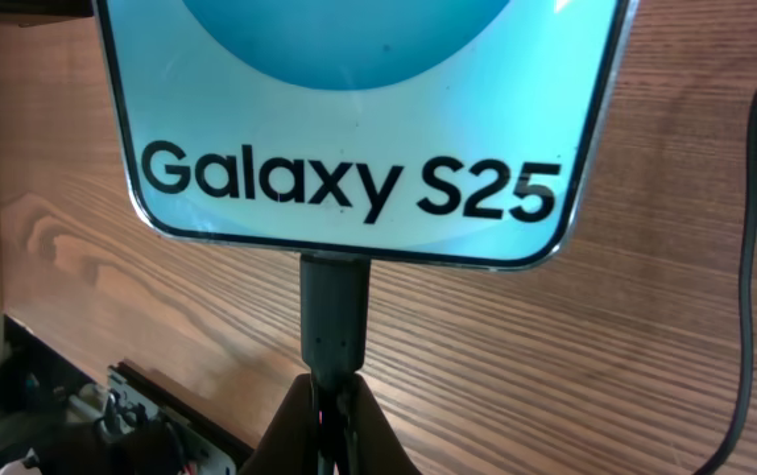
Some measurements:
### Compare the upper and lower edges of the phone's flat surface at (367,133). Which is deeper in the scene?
The lower edge

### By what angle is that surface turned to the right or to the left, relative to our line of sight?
To the left by 6 deg

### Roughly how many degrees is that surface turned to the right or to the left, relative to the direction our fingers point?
To the left by 10 deg

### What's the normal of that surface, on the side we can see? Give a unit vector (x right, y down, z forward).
[-0.08, 0.39, -0.92]

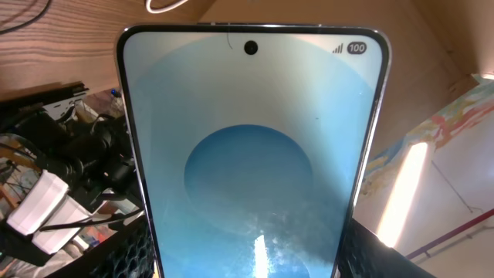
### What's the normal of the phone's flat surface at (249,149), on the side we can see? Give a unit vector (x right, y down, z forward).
[0.00, 0.37, -0.93]

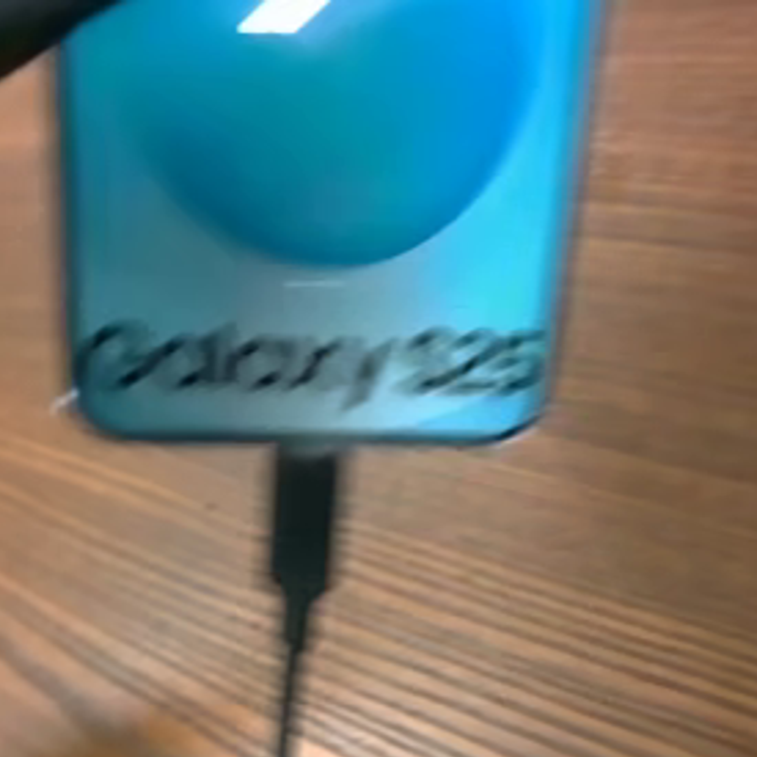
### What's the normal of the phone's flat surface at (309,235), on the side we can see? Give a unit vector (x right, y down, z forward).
[0.18, 0.28, -0.94]

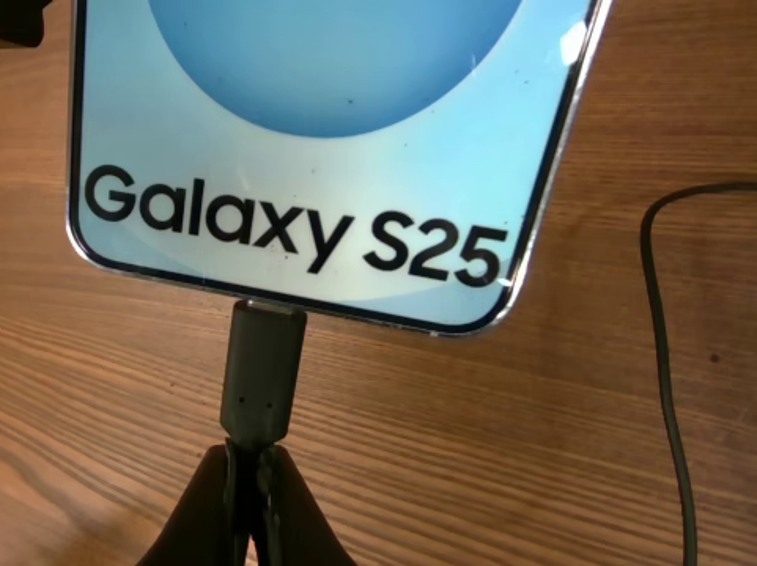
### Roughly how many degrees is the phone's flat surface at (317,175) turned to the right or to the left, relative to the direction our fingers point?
To the left by 12 deg

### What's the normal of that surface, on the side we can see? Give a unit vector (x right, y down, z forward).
[0.02, 0.25, -0.97]

